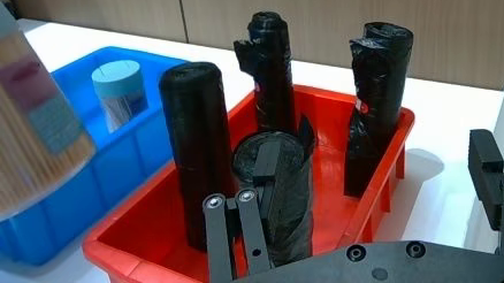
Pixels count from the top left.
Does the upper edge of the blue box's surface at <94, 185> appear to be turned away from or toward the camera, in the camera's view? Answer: toward
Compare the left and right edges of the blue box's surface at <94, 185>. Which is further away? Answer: right
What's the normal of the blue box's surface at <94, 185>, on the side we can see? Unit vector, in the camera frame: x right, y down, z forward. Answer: [0.83, 0.30, -0.47]
